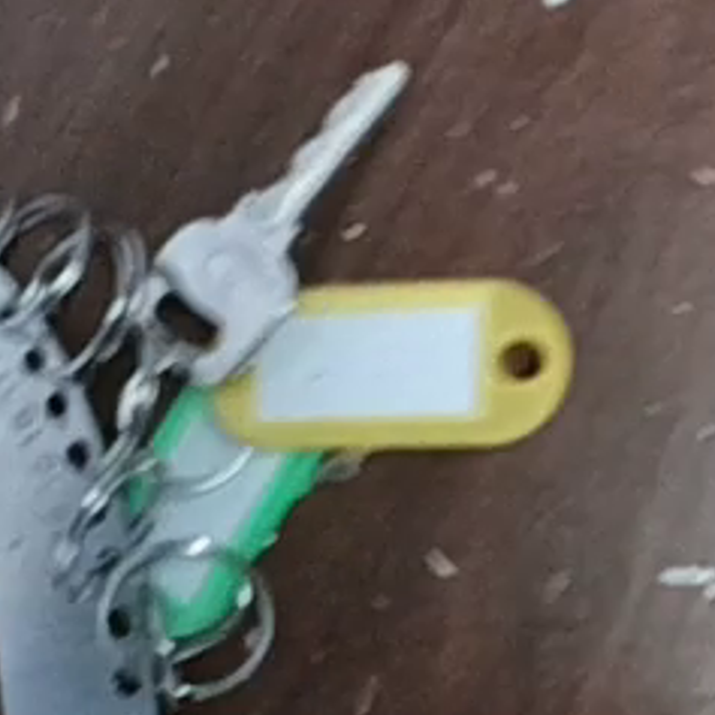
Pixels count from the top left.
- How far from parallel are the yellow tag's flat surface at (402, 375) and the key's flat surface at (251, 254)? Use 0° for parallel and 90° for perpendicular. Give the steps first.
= Normal (right, down, forward): (-0.19, -0.19, -0.96)
Other normal: (-0.16, -0.21, -0.96)
Result: 2°
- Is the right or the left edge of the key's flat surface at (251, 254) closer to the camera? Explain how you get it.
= Normal (right, down, forward): (-0.16, -0.21, -0.96)
Result: The right edge
